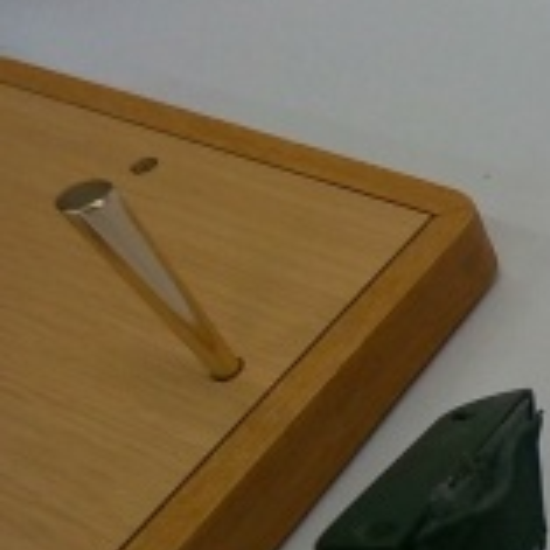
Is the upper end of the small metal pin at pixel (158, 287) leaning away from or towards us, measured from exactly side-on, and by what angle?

towards by 37 degrees

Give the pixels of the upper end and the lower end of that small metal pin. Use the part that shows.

(72, 186) and (233, 376)

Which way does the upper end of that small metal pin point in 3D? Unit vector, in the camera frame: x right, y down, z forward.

[-0.38, -0.69, -0.62]

